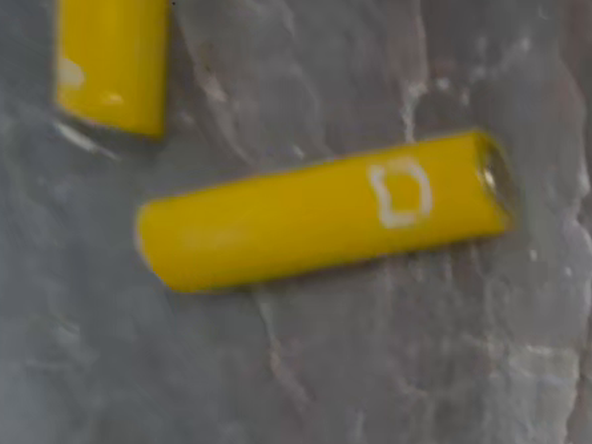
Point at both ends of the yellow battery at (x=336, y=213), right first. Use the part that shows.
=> (x=507, y=172) and (x=145, y=259)
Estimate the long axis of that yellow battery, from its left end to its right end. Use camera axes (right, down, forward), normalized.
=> (0.79, -0.26, -0.55)
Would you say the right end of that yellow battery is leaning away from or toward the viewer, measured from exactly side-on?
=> Toward the viewer.
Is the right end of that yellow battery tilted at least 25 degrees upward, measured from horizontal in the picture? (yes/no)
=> No.
